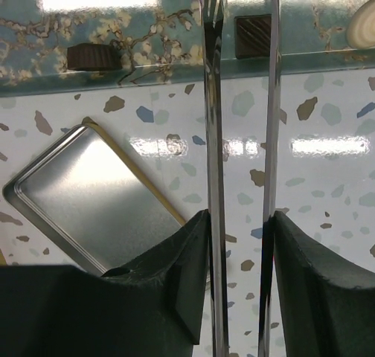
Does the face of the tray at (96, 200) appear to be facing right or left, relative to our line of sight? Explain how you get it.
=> Normal (right, down, forward): (-0.21, 0.41, -0.89)
Result: left
